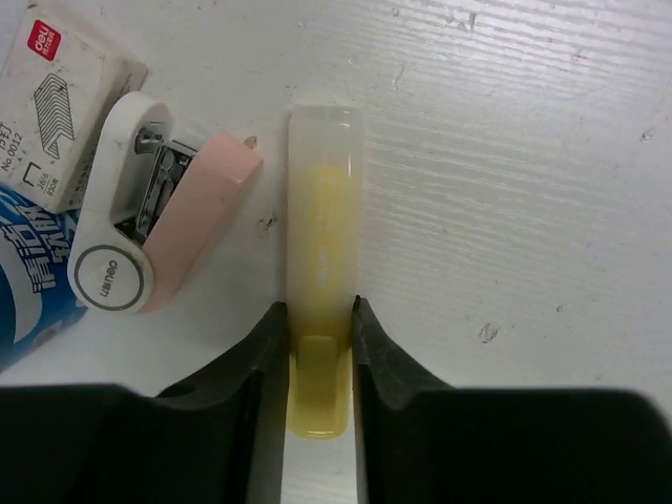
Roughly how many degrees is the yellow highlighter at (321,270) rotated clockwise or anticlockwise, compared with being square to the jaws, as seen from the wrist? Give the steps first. Ends: upper (322,106); lower (320,438)
Axis, lower to upper (right, down, forward): [0.01, -0.99, -0.15]
Fingers: [0.00, -0.76, 0.65]
Result: clockwise by 2 deg
